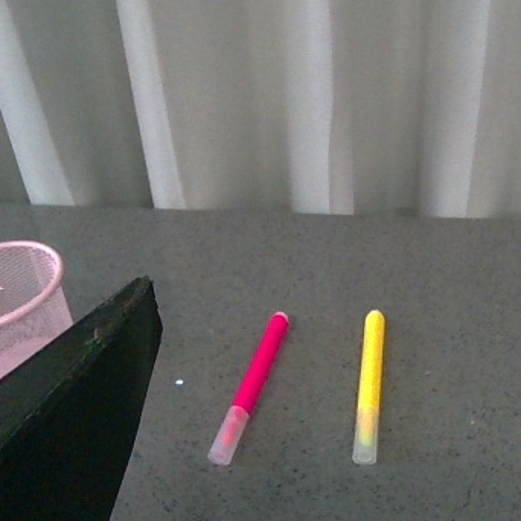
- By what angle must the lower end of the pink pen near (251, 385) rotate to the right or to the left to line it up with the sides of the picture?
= turn it 24° right
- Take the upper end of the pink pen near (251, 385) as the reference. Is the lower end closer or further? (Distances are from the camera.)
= closer
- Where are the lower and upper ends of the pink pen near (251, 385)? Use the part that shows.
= (216, 464) and (284, 313)
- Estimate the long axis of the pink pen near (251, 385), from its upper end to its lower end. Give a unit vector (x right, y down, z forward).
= [-0.33, 0.60, -0.73]
